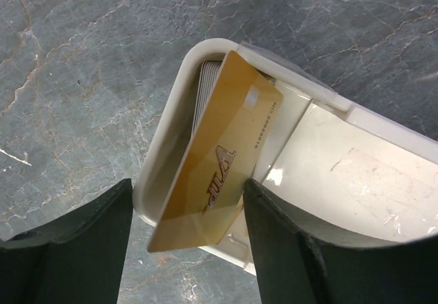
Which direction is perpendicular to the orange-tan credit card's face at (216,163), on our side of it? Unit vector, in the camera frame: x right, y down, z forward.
x=0.72, y=0.35, z=-0.60
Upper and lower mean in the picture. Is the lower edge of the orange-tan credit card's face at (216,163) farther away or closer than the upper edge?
farther away
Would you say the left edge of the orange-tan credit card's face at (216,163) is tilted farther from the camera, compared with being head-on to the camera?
no
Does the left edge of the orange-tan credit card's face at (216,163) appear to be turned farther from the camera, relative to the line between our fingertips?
no
